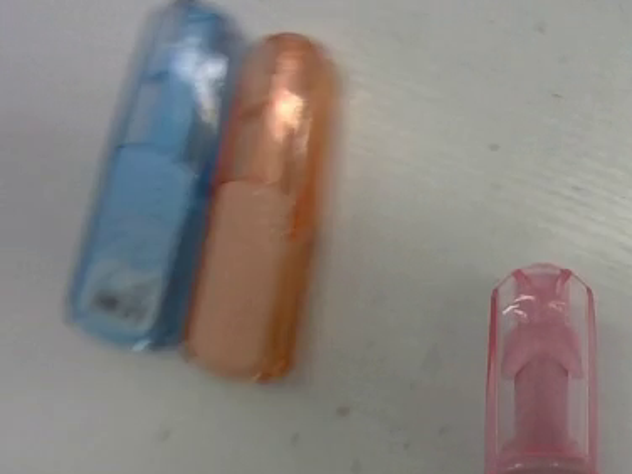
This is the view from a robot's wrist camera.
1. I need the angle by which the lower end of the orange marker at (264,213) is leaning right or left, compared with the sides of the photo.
8° left
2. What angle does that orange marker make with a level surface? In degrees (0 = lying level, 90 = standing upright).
5°
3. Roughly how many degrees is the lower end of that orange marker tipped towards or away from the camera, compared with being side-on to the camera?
6° towards the camera
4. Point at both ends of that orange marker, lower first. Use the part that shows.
(241,378) and (291,32)
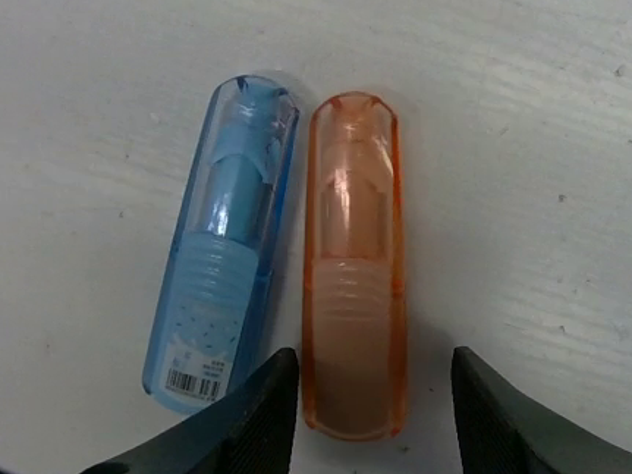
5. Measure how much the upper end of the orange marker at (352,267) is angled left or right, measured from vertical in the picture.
1° left
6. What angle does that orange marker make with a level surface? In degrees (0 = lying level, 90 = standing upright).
9°
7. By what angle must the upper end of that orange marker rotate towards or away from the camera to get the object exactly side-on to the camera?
turn it 7° away from the camera
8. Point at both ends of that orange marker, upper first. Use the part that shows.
(350,92) and (354,439)
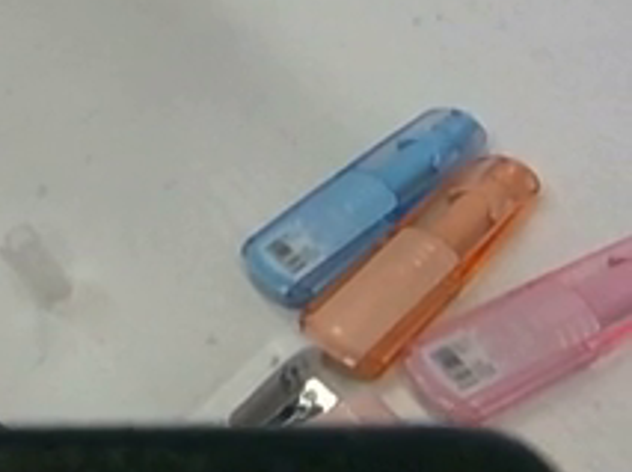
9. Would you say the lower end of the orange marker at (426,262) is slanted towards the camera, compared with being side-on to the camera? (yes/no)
yes
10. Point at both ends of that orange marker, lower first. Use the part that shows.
(332,356) and (523,164)
